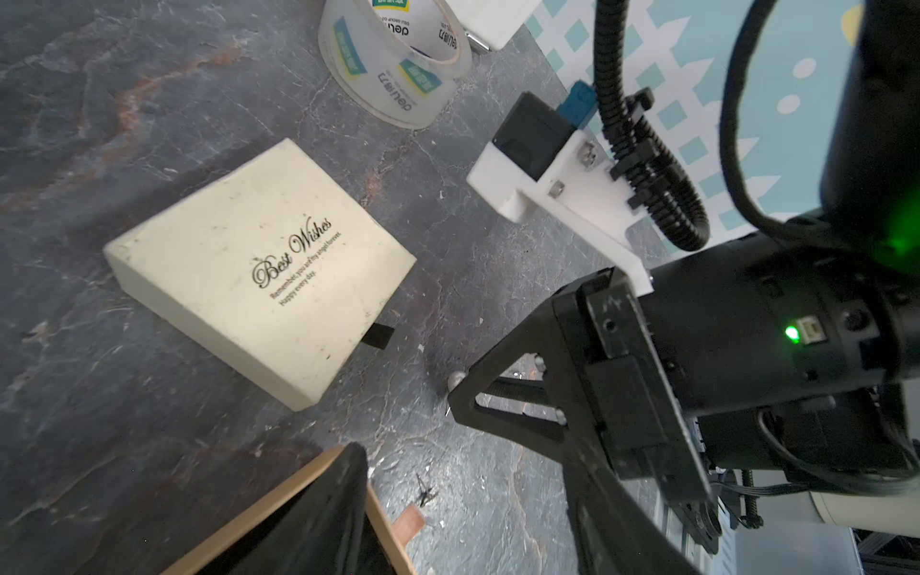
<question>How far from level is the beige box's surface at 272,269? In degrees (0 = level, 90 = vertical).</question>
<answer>1 degree</answer>
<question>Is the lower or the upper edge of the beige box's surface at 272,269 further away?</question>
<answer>Upper</answer>
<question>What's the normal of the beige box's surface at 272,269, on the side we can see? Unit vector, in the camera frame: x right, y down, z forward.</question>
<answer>(0.59, -0.35, -0.73)</answer>
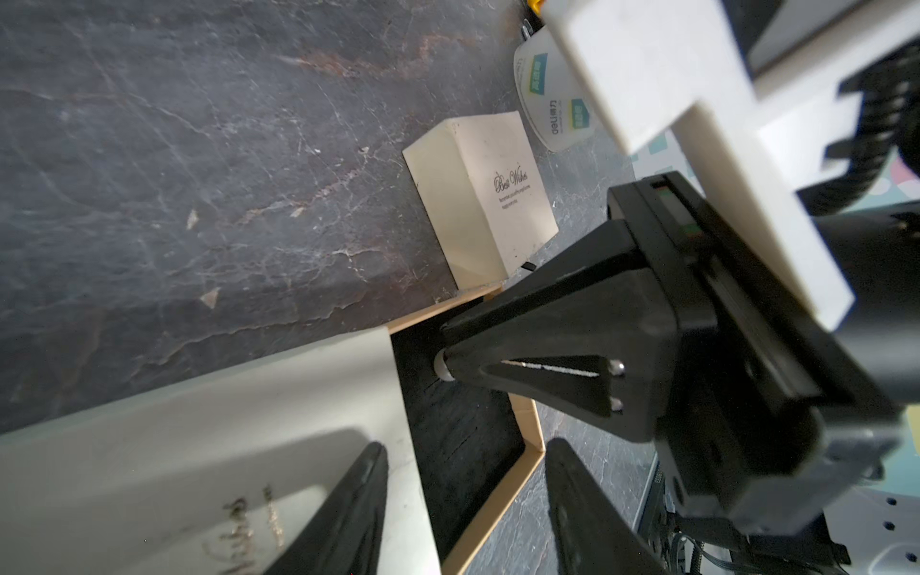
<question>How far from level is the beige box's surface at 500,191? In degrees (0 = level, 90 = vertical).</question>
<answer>1 degree</answer>
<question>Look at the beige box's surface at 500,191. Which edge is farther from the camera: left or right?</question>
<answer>Right</answer>
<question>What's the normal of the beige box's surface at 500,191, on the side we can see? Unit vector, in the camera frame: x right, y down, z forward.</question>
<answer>(0.73, -0.17, -0.66)</answer>
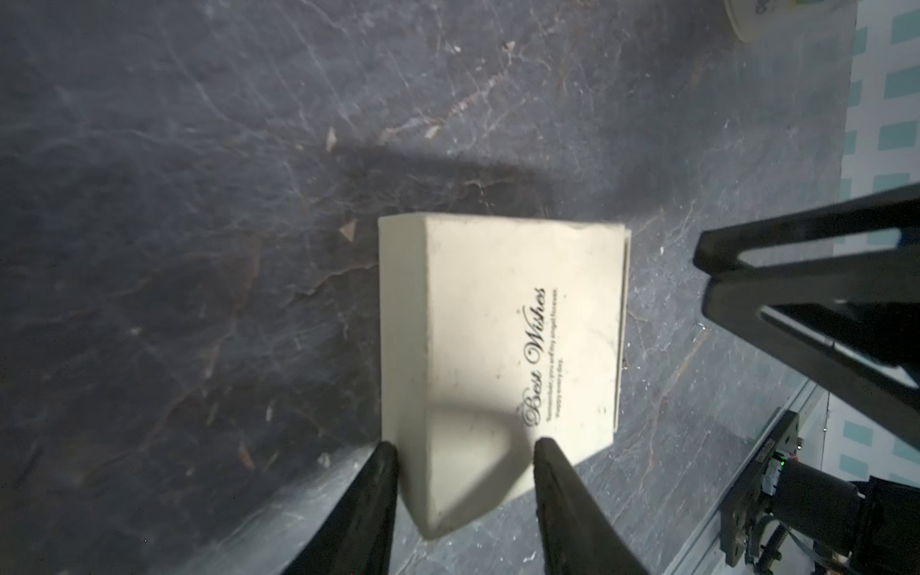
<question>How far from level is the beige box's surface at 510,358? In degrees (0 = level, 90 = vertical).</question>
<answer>2 degrees</answer>
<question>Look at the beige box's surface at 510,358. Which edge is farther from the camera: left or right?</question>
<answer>Right</answer>
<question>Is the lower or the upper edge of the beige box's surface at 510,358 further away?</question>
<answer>Lower</answer>
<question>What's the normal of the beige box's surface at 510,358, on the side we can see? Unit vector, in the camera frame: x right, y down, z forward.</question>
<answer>(0.52, 0.10, -0.85)</answer>
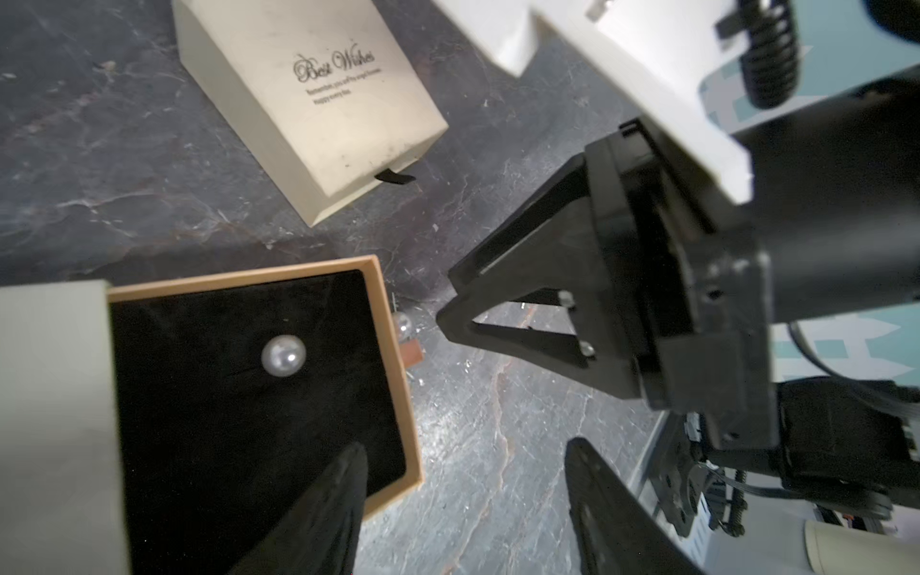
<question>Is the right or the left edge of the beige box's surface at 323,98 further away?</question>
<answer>Right</answer>
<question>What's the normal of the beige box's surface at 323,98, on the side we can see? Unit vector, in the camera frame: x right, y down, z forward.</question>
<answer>(0.59, -0.19, -0.79)</answer>
